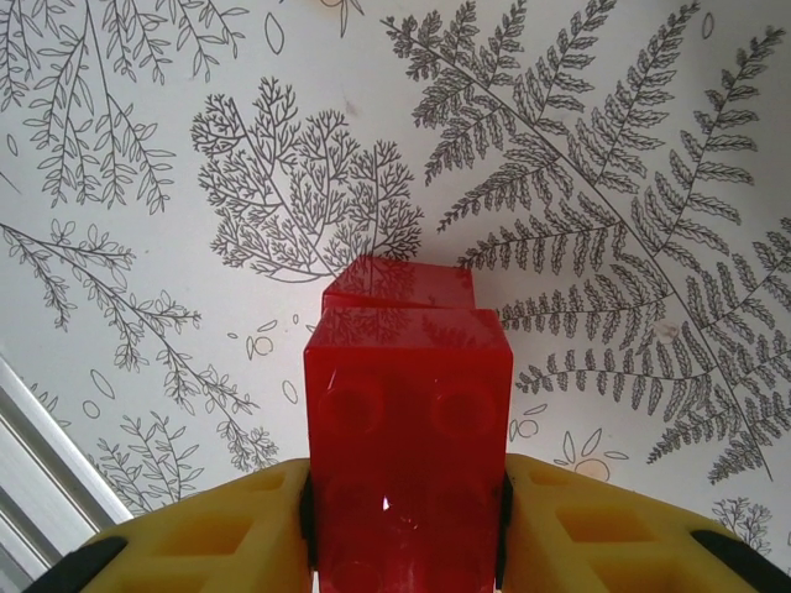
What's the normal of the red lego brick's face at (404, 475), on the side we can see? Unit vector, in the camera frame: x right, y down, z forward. [-0.02, 0.19, -0.98]
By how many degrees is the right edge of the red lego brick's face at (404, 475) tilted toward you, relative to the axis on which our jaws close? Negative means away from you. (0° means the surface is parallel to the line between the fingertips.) 1
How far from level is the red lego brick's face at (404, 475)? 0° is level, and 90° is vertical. 8 deg
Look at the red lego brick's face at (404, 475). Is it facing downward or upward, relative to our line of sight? down
